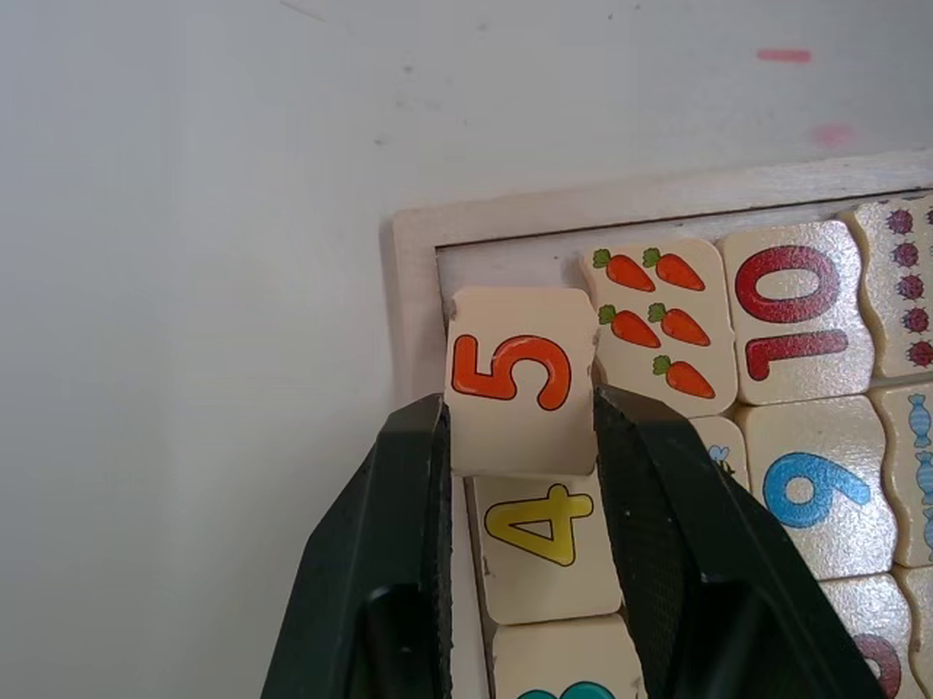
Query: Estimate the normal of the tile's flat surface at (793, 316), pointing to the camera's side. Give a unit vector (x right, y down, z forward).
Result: x=-0.01, y=-0.04, z=-1.00
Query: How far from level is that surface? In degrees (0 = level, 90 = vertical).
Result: 1 deg
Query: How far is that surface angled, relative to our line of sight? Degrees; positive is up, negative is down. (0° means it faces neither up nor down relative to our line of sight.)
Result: 6
